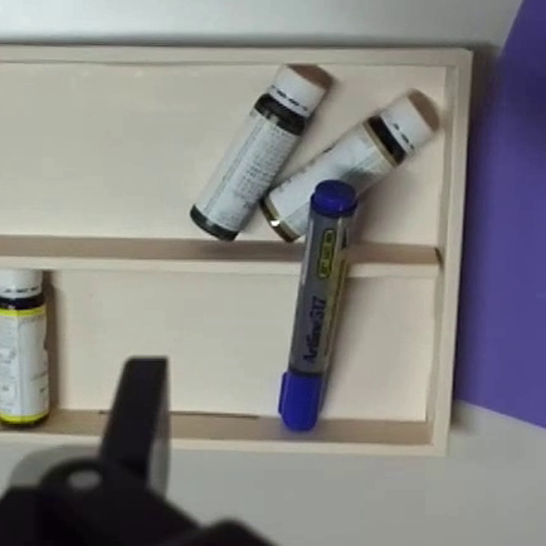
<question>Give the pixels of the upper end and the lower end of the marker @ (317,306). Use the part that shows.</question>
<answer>(338,180) and (296,431)</answer>
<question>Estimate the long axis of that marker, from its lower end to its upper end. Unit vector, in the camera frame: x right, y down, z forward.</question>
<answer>(0.10, -0.79, -0.60)</answer>
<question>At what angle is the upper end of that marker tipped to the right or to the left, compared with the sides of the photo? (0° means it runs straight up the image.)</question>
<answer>right by 10 degrees</answer>
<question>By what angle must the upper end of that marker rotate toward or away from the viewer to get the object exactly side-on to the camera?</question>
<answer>turn it away from the viewer by 39 degrees</answer>
